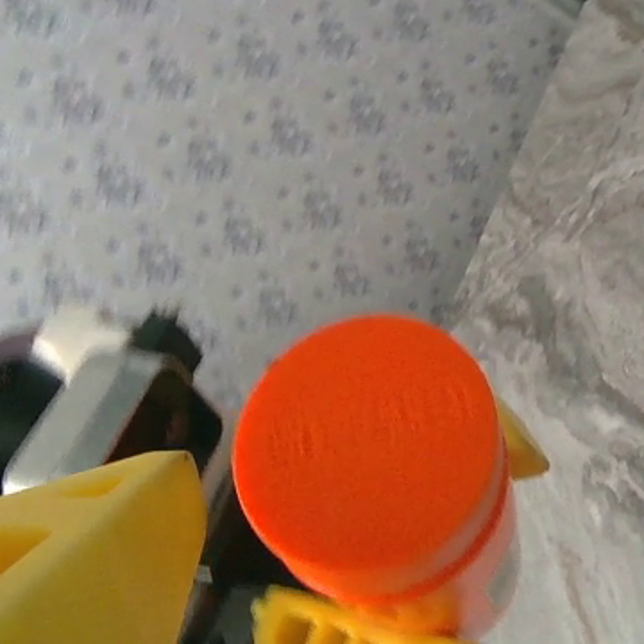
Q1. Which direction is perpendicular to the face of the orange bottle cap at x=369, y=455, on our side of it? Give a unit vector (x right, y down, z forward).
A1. [-0.30, -0.38, -0.87]

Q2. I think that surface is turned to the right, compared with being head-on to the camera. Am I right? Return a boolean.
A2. False

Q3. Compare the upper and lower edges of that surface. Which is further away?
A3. The upper edge

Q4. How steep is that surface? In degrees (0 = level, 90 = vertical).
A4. 48°

